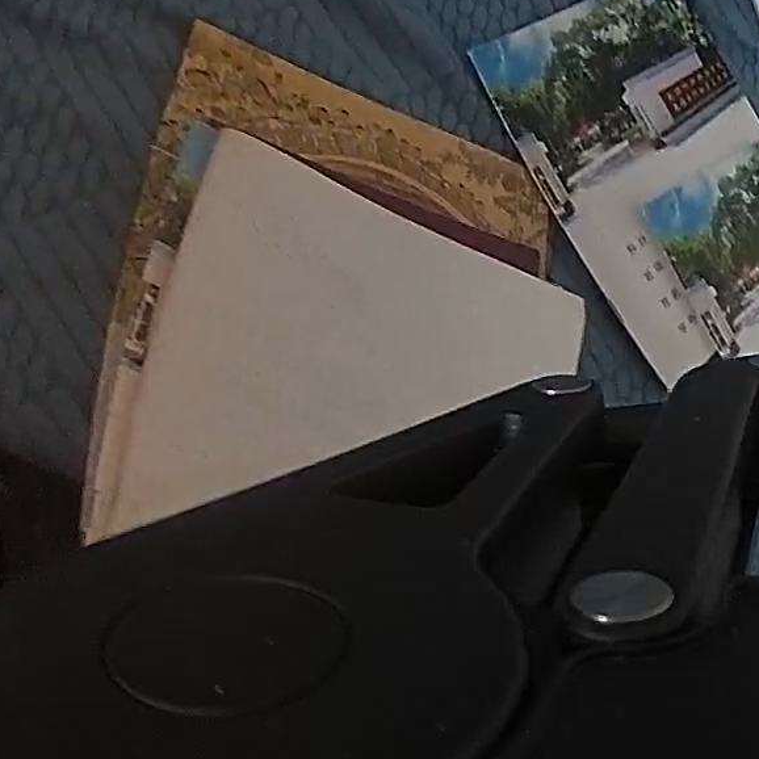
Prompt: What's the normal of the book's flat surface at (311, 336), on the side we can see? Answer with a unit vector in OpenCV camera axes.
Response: (0.37, -0.13, -0.92)

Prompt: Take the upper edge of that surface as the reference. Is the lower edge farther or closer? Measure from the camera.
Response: Closer.

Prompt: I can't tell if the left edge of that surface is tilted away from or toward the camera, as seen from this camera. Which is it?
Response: Toward.

